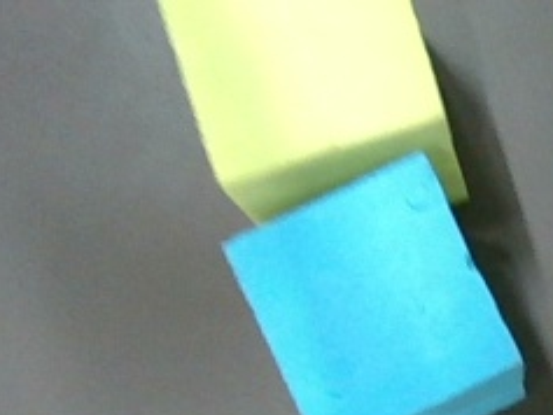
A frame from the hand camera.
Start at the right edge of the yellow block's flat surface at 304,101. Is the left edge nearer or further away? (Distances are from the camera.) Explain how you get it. Normal (right, down, forward): (-0.27, -0.32, -0.91)
Result: further away
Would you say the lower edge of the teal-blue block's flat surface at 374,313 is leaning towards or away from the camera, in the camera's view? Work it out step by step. Normal (right, down, forward): (-0.27, -0.33, -0.90)
Result: towards the camera
